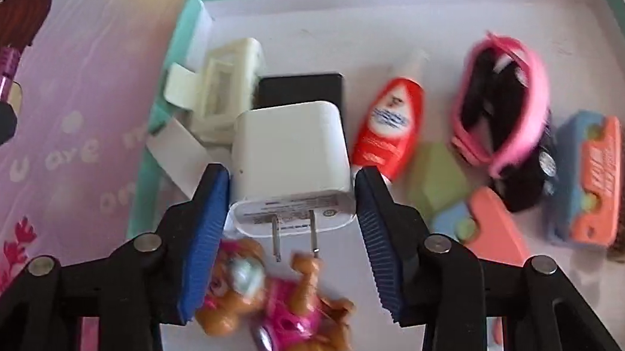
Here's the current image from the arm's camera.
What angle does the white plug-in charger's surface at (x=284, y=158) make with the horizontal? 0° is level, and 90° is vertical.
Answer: 15°
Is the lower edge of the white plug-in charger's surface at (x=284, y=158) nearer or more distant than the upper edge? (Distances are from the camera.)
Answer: nearer
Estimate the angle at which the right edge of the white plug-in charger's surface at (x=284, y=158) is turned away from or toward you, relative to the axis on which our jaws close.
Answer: toward by 5°
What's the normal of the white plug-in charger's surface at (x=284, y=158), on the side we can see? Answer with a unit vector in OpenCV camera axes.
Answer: [-0.03, -0.53, -0.85]
